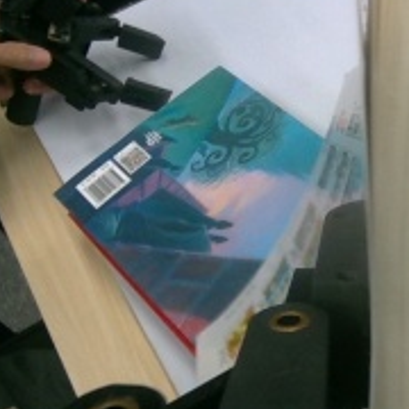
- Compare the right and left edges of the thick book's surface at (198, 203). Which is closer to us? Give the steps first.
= Normal (right, down, forward): (-0.33, -0.48, -0.81)
Result: Right.
